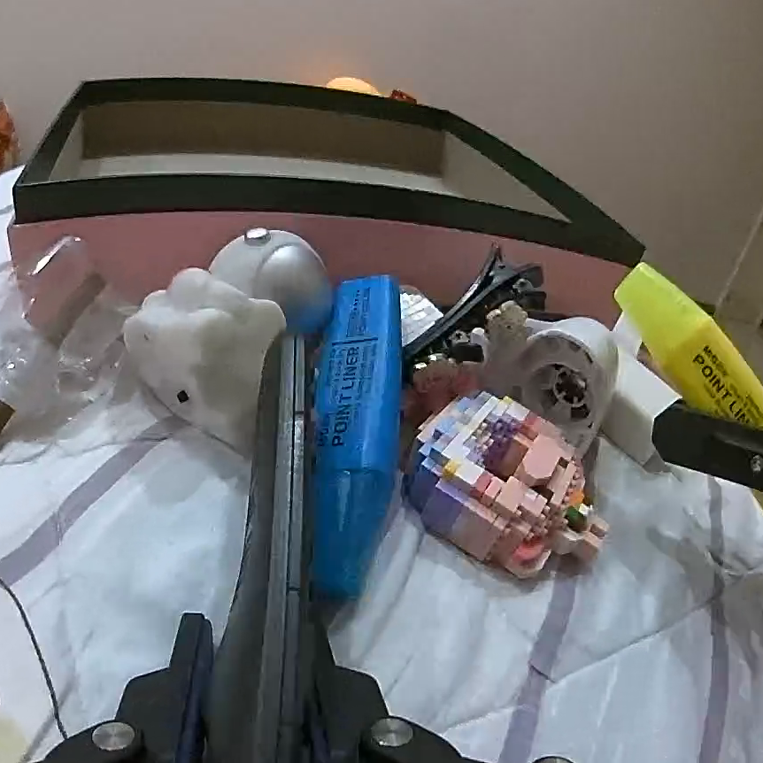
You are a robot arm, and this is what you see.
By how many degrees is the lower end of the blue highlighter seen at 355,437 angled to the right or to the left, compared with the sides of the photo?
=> 5° left
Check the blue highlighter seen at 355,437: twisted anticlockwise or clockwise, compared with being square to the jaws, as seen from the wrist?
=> clockwise
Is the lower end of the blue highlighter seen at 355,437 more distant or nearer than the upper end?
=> nearer
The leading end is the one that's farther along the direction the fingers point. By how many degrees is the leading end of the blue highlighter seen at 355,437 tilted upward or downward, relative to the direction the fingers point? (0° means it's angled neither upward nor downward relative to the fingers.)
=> 50° up
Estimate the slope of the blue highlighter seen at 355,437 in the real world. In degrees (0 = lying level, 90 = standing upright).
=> 14°
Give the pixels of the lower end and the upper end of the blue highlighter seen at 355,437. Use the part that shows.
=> 336,600 and 367,273
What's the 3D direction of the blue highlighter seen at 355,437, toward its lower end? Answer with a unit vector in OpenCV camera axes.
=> (-0.05, 0.79, -0.62)
